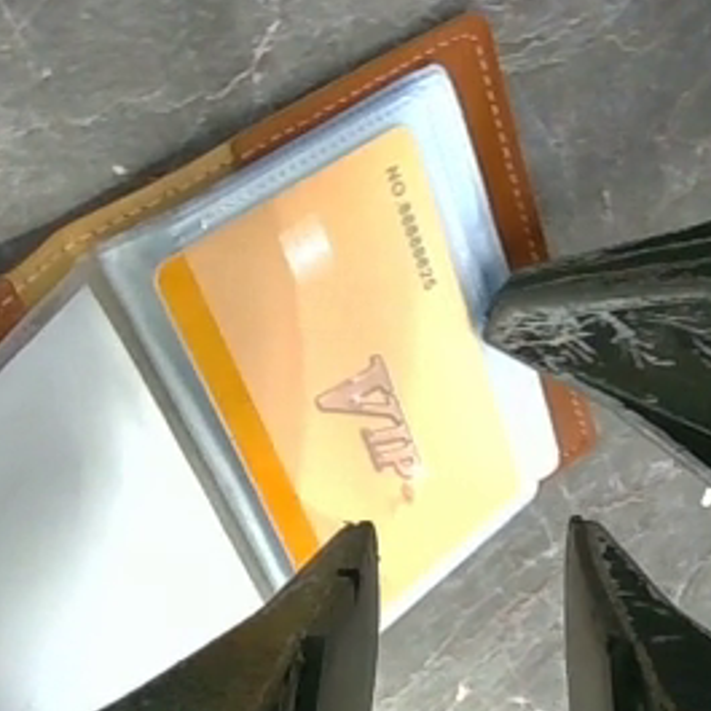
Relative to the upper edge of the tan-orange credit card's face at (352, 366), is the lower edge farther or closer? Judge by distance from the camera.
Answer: farther
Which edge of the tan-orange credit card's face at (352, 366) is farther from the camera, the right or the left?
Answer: right
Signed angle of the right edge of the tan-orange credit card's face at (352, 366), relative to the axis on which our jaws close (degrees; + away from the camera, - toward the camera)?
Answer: 42
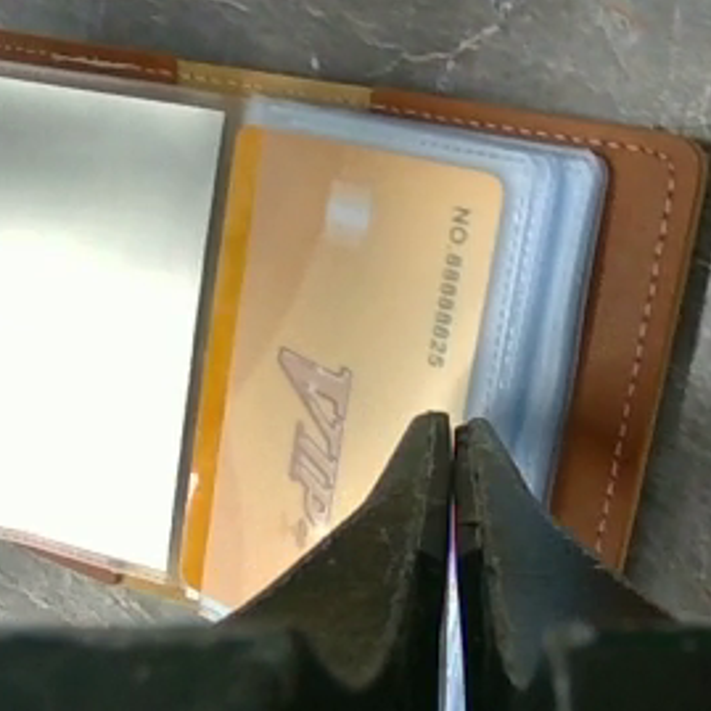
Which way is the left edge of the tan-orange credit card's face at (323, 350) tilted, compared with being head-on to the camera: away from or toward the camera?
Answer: away
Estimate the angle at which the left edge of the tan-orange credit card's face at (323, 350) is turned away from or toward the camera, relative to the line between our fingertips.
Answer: away by 32°
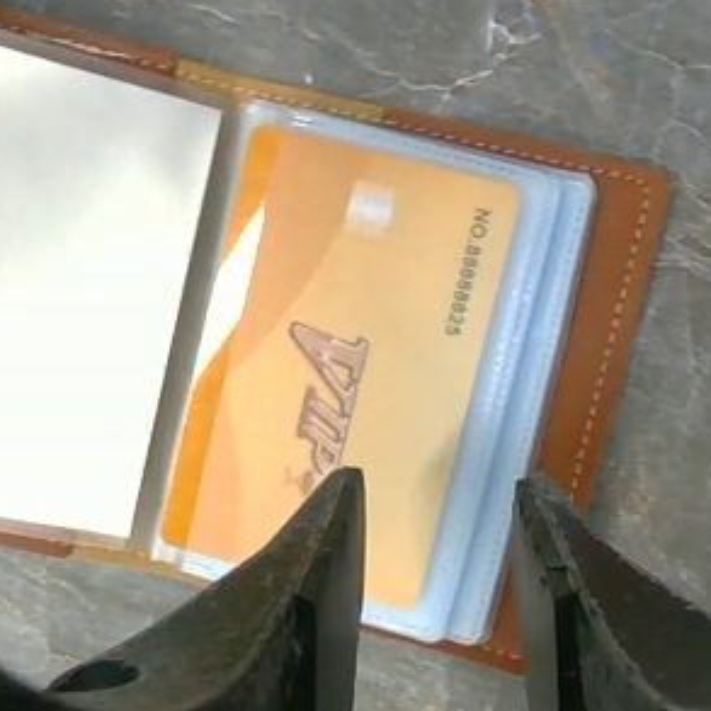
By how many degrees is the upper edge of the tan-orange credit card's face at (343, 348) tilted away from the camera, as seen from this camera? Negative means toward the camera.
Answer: -3
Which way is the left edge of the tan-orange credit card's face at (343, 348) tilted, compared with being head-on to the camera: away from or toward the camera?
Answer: away
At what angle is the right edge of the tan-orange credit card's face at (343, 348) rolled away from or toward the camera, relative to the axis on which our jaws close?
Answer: toward by 4°
